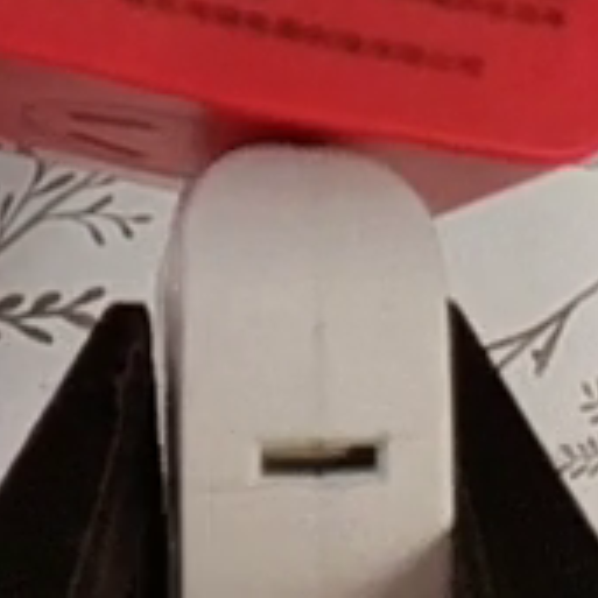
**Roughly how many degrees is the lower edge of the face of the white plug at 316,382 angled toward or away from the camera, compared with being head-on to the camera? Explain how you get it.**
Normal (right, down, forward): [0.11, -0.09, -0.99]
Result: Toward by 1°.

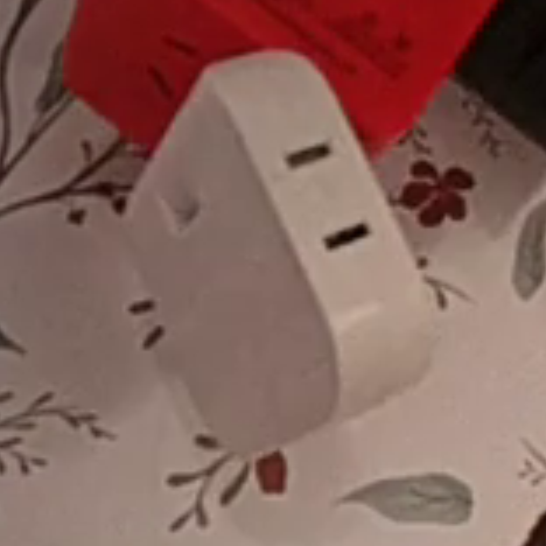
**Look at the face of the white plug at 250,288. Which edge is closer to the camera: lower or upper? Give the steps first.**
Normal (right, down, forward): [-0.79, 0.34, -0.52]
Result: Upper.

